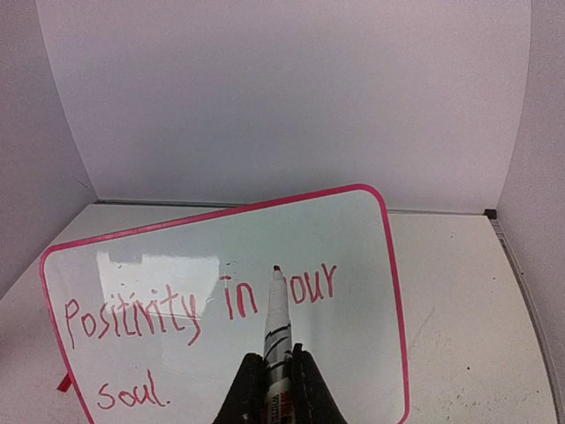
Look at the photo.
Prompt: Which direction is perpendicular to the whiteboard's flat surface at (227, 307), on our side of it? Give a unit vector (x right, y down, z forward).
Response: (0.12, -0.06, -0.99)

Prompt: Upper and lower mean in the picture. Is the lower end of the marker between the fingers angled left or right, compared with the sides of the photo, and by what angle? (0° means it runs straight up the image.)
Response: 0°

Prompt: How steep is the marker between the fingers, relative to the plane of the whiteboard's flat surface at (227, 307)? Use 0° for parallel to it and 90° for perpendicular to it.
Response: 65°

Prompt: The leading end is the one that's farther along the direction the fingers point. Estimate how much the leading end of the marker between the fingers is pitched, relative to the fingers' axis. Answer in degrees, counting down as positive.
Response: 6

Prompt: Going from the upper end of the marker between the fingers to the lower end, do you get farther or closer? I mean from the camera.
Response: closer

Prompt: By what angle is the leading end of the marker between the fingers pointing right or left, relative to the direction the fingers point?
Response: 1° right

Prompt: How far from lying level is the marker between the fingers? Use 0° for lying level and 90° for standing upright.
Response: 14°

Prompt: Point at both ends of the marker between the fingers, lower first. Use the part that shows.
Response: (278, 423) and (279, 266)

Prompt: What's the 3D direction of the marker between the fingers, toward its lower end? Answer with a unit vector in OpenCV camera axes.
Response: (0.01, 0.36, -0.93)

